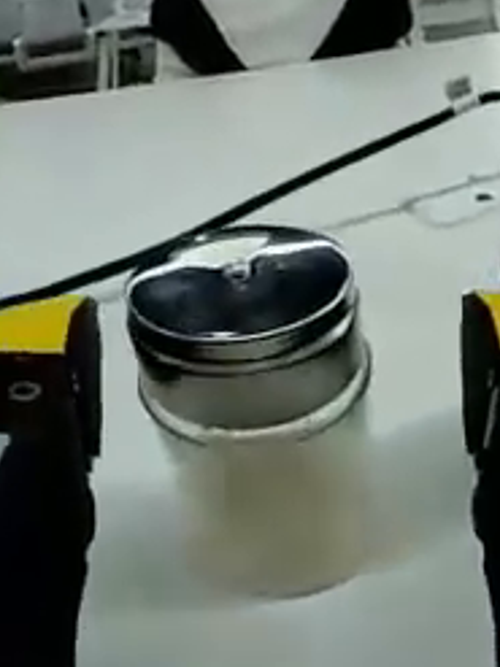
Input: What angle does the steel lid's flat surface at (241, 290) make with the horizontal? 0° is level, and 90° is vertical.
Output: 4 degrees
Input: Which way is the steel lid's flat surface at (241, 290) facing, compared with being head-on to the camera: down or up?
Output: up
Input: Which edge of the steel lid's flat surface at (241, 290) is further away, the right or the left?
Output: the left edge
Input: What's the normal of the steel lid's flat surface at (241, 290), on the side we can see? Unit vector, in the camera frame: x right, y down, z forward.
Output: x=-0.13, y=-0.76, z=-0.64
